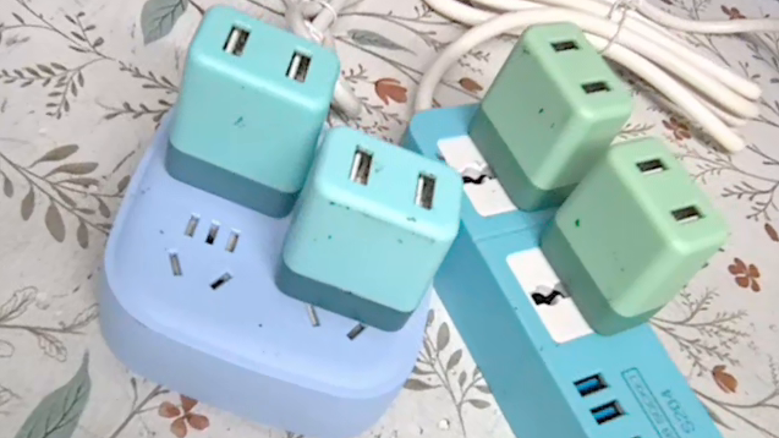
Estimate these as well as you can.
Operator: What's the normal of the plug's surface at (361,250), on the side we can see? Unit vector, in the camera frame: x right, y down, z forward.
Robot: [-0.15, 0.68, -0.72]
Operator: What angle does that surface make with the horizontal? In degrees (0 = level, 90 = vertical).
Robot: 88 deg
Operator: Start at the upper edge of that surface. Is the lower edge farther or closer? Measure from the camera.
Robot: farther
